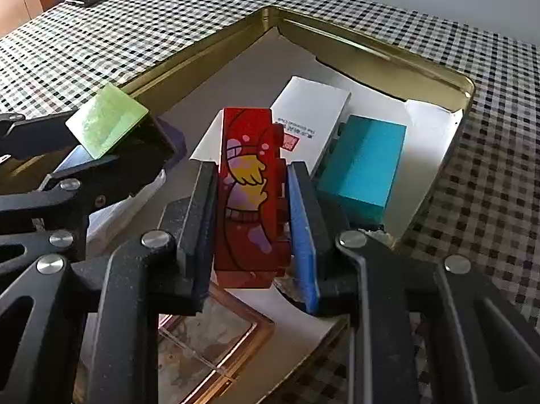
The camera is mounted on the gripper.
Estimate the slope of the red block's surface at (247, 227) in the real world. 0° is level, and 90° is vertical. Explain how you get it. Normal (right, down, forward): (0.10, -0.10, -0.99)
Up: (-0.03, -0.55, -0.83)
Result: 29°
